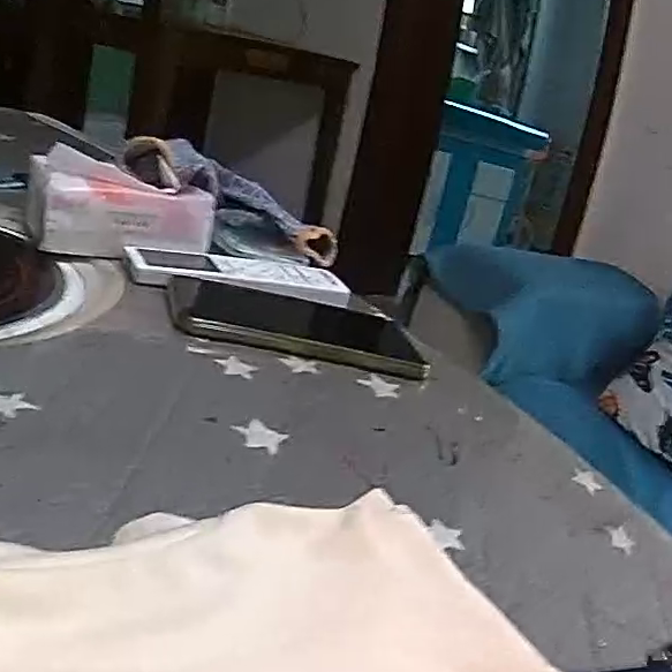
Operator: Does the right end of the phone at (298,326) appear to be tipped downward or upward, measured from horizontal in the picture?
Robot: Downward.
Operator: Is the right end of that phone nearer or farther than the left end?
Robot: Farther.
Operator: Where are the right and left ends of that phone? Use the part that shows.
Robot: (431,357) and (164,301)
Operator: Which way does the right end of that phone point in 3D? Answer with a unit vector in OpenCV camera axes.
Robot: [0.92, 0.18, 0.34]
